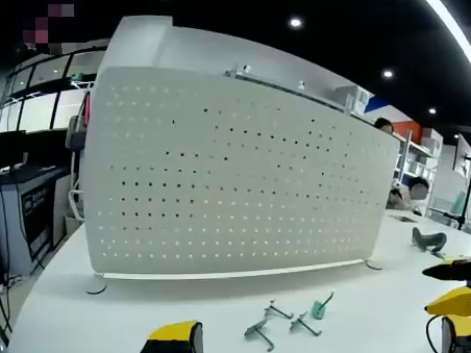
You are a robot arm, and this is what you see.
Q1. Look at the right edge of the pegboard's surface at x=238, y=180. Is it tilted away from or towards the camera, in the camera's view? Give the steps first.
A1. Normal (right, down, forward): x=0.22, y=0.14, z=-0.97
Result: Away.

